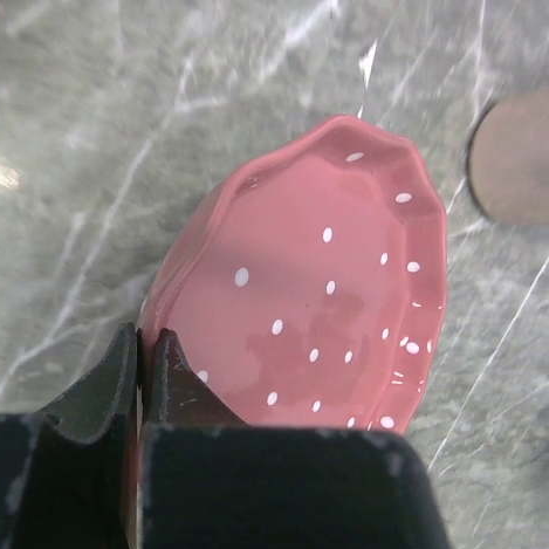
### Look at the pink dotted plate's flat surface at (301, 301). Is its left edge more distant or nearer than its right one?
Nearer

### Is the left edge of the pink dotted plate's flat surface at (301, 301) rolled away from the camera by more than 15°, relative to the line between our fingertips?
No

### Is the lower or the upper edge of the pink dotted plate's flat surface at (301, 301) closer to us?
Upper

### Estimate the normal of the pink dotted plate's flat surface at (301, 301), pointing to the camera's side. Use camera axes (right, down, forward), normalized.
x=0.62, y=0.14, z=-0.77

